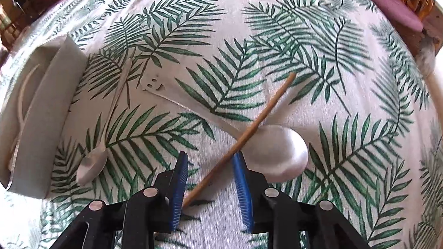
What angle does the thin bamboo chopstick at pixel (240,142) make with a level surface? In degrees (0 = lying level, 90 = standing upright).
1 deg

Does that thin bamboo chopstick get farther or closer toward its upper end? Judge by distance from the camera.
farther

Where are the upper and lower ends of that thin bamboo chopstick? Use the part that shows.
(295,73) and (181,206)

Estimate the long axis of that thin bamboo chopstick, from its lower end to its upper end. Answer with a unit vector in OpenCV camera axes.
(0.66, -0.72, 0.22)

